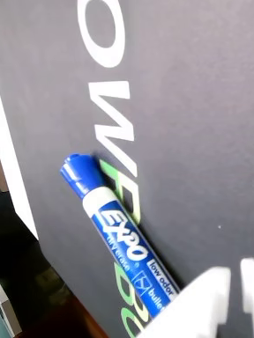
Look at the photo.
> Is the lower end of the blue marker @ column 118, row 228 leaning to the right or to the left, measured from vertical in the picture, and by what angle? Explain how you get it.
Ends: lower column 166, row 306; upper column 71, row 154
Result: Right by 32°.
